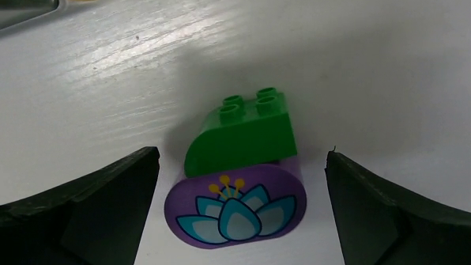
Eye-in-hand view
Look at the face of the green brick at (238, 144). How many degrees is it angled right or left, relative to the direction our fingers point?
3° left
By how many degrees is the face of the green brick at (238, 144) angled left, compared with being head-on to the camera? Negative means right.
6
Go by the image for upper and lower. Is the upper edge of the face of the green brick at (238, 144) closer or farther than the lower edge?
Closer
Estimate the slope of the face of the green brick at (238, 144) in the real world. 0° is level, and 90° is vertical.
2°
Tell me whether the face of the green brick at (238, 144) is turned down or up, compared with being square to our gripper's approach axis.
Up
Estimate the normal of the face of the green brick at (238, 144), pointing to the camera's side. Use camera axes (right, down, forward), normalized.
(-0.11, 0.33, -0.94)
